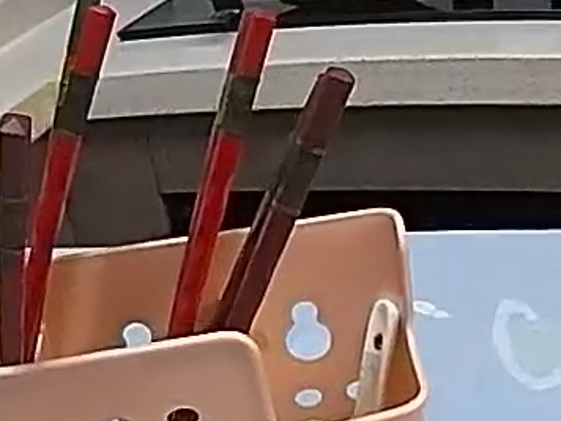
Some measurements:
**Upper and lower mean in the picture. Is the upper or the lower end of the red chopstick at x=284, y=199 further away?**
lower

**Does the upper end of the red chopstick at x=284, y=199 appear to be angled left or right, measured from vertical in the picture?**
right

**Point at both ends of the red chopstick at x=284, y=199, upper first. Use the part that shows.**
x=342, y=67 and x=228, y=332

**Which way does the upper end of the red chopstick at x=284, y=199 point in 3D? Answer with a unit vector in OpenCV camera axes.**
(0.35, -0.82, -0.45)

